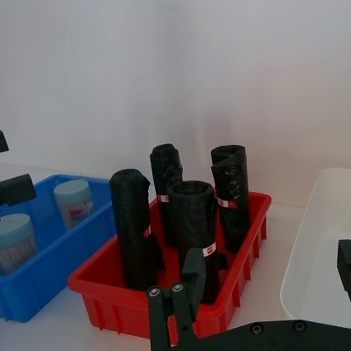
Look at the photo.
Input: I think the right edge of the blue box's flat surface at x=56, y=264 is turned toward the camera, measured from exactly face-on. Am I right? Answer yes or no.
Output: No
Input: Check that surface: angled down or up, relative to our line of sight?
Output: Down
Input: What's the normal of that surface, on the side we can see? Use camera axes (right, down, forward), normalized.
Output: (0.88, 0.19, -0.45)
